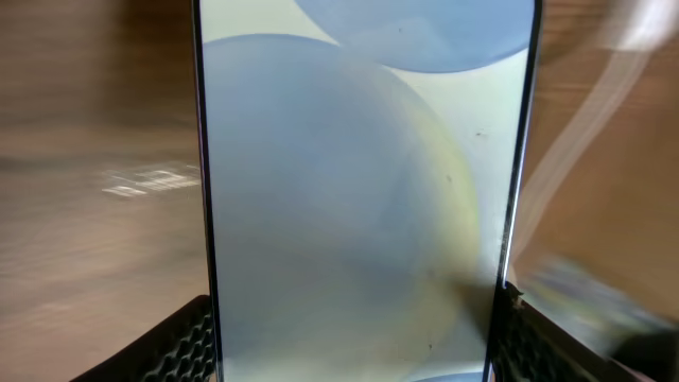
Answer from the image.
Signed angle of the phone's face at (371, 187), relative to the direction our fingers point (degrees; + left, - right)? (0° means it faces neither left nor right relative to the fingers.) 0
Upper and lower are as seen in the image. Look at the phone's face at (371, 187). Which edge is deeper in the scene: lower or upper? The lower edge.
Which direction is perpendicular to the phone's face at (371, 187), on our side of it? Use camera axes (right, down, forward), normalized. [-0.01, 0.20, -0.98]
